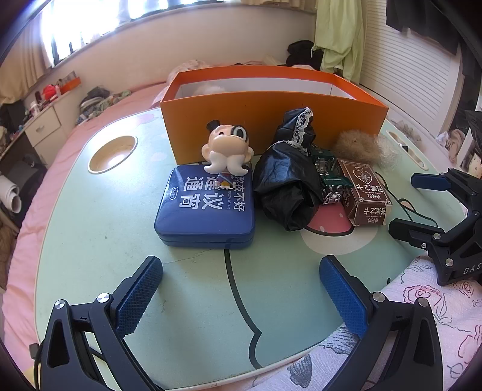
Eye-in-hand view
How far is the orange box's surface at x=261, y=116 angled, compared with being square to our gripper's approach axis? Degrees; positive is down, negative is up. 38
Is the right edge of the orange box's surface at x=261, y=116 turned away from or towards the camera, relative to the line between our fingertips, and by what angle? 9° away
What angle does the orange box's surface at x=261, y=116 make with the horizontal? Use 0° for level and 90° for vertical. 90°
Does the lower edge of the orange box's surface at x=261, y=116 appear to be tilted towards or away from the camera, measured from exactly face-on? Away
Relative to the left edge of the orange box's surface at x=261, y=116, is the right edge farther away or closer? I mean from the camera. Farther away
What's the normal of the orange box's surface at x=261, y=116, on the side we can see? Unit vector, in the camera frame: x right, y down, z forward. [0.15, 0.75, -0.64]
